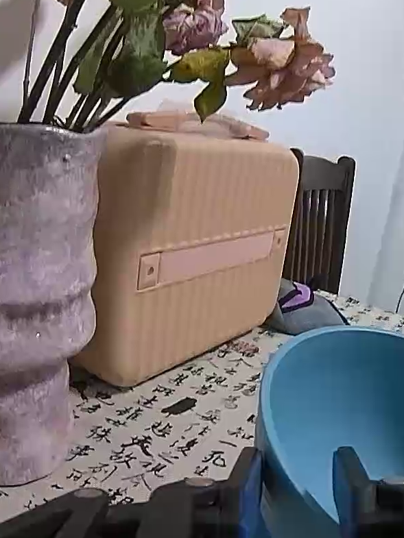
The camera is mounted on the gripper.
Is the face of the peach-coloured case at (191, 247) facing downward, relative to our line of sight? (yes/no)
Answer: yes
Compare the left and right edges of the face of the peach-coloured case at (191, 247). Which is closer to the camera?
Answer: left
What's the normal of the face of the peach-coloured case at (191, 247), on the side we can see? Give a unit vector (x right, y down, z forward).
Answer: x=0.80, y=0.26, z=-0.55
